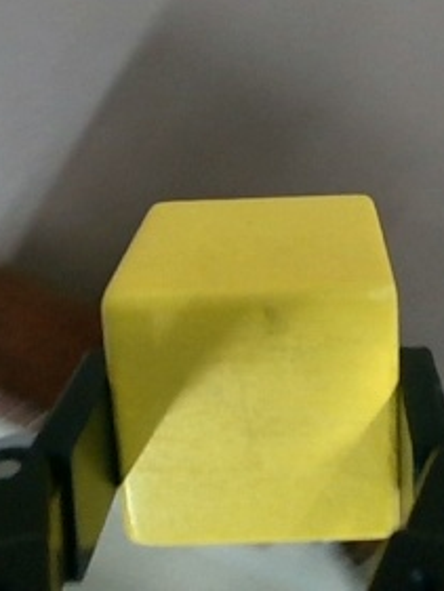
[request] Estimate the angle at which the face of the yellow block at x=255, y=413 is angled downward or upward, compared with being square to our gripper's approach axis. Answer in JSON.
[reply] {"direction": "down", "degrees": 2}
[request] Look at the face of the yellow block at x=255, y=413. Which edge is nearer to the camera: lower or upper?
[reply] the upper edge
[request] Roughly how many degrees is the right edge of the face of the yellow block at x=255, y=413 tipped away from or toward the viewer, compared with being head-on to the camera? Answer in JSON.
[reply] {"direction": "toward", "degrees": 6}
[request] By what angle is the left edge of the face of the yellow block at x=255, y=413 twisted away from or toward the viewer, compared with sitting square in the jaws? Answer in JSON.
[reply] {"direction": "away", "degrees": 2}
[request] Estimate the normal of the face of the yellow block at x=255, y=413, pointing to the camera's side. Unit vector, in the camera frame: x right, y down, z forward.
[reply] [-0.12, 0.39, -0.91]
